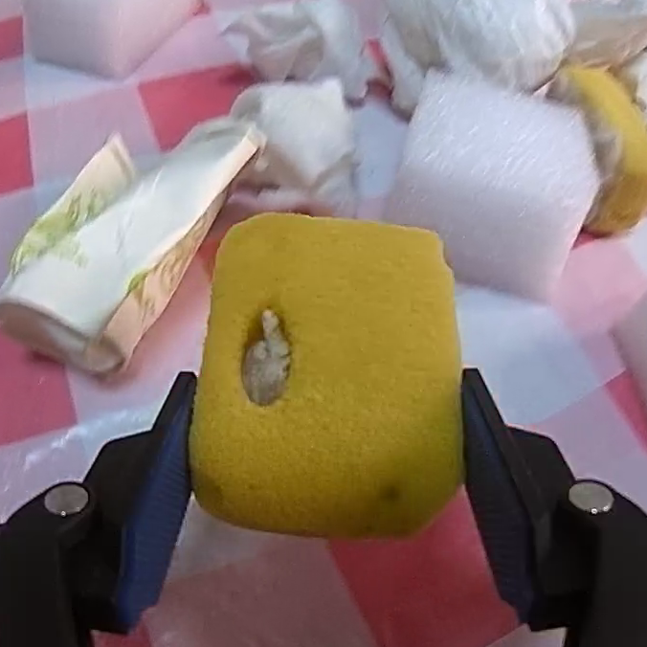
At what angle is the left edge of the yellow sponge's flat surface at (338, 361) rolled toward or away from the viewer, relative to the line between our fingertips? 2° toward
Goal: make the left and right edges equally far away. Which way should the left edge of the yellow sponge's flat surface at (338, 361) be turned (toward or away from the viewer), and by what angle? turn it 4° away from the viewer
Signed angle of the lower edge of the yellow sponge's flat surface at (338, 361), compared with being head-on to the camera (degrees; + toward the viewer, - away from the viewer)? 20
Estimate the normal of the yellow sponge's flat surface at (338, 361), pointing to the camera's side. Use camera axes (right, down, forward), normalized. x=0.05, y=-0.40, z=-0.92
